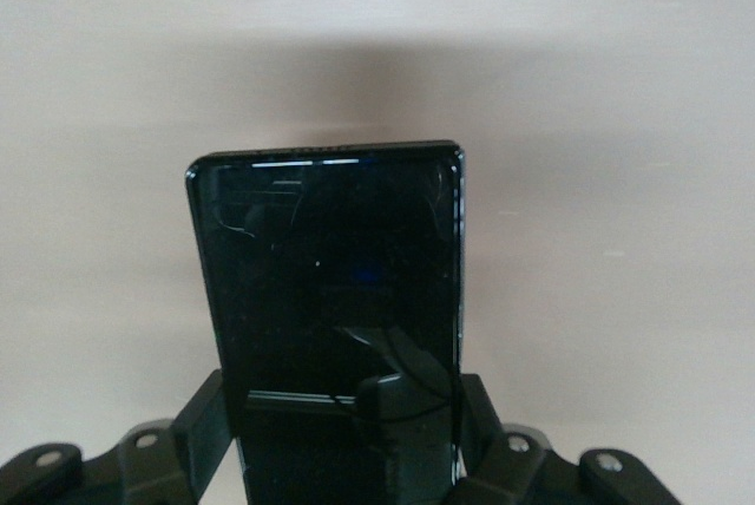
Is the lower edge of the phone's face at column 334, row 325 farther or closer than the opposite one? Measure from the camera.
Farther
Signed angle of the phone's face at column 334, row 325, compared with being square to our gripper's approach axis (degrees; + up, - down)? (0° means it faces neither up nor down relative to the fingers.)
-10
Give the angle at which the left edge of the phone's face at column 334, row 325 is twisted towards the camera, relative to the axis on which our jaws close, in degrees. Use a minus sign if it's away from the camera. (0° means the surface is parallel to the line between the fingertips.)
-3
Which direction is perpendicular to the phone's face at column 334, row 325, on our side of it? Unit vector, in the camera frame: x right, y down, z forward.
x=-0.05, y=0.34, z=-0.94
